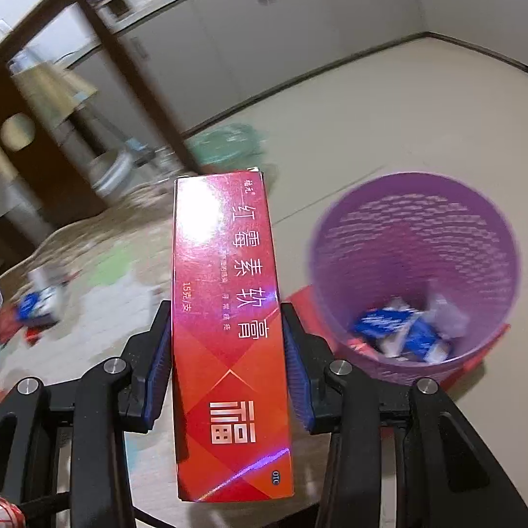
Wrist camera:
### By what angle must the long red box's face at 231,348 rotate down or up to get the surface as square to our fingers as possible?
Turn it 43° down.

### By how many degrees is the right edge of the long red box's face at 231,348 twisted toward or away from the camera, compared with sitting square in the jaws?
4° toward.

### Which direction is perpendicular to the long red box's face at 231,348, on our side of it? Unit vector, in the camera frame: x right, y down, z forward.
[0.06, -0.37, -0.93]

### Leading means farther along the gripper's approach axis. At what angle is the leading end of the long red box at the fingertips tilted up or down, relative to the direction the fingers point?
47° up.

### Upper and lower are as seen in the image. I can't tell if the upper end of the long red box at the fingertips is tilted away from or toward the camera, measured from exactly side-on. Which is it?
Away.

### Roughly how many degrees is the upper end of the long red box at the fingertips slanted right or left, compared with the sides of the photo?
3° left.

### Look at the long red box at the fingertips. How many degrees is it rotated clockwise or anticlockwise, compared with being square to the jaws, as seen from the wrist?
4° anticlockwise.

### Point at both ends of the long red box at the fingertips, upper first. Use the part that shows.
219,170 and 235,503

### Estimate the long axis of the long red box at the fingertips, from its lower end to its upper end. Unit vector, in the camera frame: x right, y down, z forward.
[-0.10, -0.92, 0.37]

